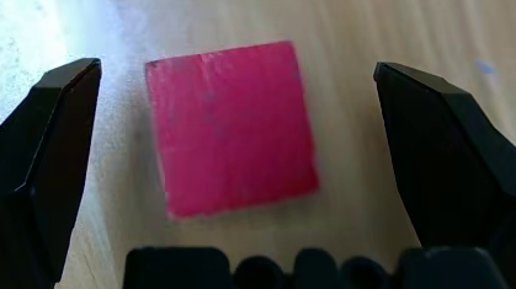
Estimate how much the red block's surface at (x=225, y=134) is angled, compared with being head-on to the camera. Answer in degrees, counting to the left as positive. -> -9
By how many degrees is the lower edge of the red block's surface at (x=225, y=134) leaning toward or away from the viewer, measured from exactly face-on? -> 3 degrees away from the viewer
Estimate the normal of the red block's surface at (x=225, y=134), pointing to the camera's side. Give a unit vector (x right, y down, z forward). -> x=0.22, y=0.07, z=-0.97
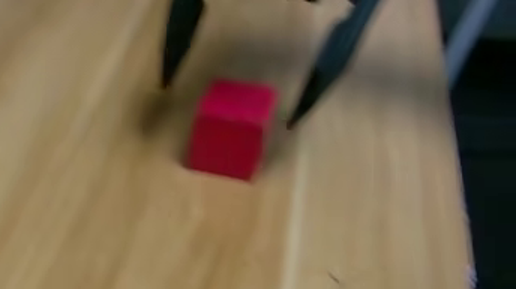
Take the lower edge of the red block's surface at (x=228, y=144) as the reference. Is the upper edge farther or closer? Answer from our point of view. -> Closer
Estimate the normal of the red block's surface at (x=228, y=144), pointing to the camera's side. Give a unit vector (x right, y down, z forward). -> x=-0.16, y=0.43, z=-0.89
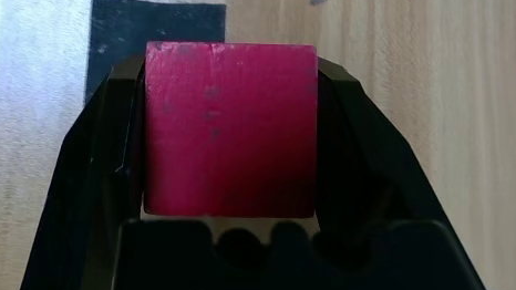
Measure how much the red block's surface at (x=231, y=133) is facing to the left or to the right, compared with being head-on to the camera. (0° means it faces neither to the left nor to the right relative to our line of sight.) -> 5 degrees to the right
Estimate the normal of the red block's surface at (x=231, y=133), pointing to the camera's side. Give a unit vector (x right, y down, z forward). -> x=0.14, y=0.16, z=-0.98
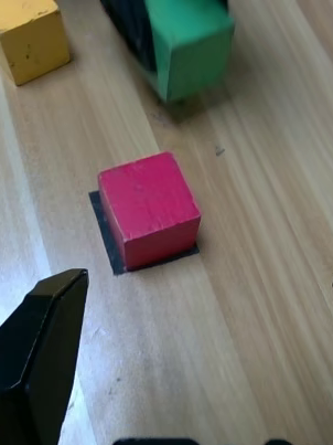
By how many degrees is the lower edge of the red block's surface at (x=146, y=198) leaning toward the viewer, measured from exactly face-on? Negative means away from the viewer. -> 30
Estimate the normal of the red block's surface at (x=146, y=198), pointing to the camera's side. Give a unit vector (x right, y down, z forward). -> x=0.05, y=-0.45, z=-0.89
